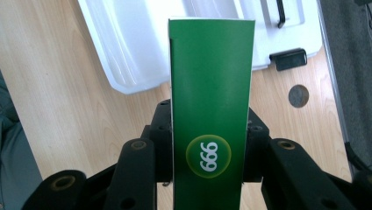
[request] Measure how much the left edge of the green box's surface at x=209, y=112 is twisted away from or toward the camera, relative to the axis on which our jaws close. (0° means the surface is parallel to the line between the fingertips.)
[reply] 0°
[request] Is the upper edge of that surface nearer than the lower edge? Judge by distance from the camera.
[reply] yes
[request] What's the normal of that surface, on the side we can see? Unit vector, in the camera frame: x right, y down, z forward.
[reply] x=0.01, y=0.23, z=-0.97
